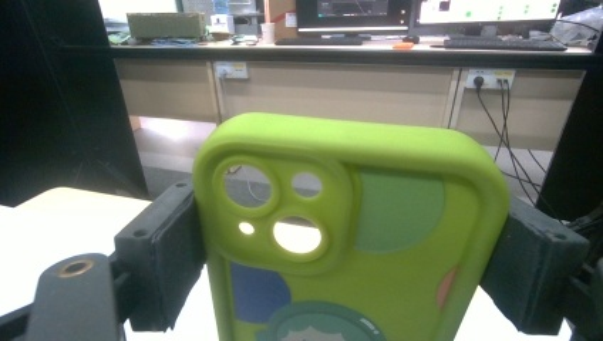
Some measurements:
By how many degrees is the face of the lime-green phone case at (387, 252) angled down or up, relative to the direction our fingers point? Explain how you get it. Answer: Normal (right, down, forward): x=-0.14, y=0.37, z=-0.92
Fingers: x=0.00, y=-0.31, z=0.95
Result: 4 deg down
